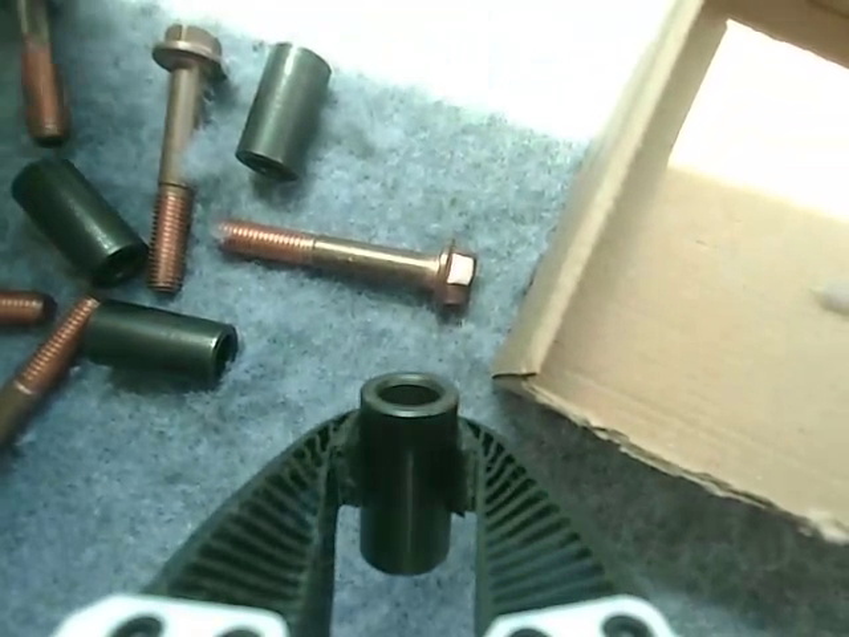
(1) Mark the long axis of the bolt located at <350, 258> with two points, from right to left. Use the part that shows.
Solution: <474, 280> and <217, 234>
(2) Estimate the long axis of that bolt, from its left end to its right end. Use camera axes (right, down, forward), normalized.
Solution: (0.98, 0.18, -0.11)
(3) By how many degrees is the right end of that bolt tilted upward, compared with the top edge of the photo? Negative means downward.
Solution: -10
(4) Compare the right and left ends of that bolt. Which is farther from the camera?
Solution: Left
